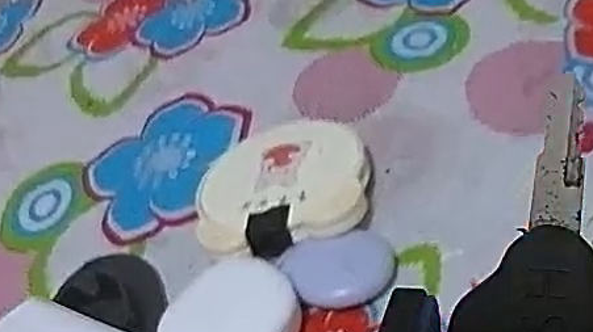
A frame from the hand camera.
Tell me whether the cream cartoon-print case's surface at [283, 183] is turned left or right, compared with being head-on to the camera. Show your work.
Normal (right, down, forward): (-0.32, -0.77, -0.55)
Result: left

